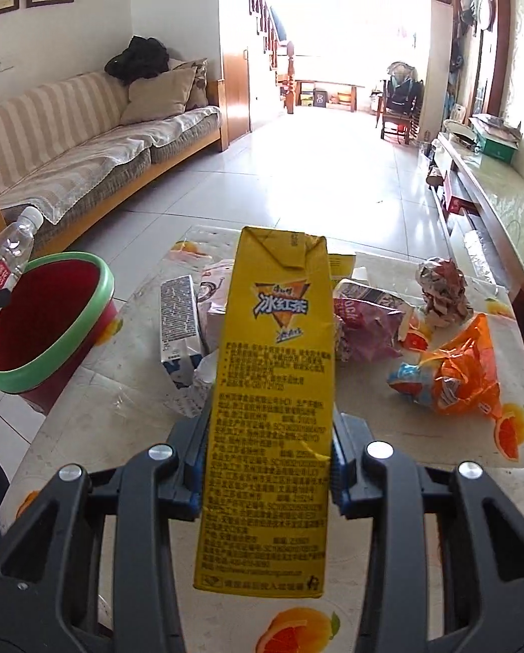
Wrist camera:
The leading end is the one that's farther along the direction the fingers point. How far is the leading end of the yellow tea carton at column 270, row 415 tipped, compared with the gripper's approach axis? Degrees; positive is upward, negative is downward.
45
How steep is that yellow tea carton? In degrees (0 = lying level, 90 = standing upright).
13°.
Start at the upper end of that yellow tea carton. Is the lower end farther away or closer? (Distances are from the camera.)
Closer.
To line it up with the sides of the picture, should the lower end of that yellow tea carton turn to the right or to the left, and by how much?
Turn it right by 2°.
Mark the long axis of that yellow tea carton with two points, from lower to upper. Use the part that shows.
column 261, row 598 and column 277, row 227
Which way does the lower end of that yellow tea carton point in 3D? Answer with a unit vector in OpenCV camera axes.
[-0.05, 0.88, -0.47]
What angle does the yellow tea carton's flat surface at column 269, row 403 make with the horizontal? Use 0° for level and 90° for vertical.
14°.
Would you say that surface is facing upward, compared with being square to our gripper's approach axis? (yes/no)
Yes.
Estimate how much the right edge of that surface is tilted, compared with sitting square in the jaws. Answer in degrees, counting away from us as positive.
4
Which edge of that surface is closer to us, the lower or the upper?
Lower.
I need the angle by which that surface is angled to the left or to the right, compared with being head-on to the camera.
Right by 4°.
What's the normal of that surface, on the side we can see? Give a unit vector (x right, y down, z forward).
[0.04, -0.47, -0.88]
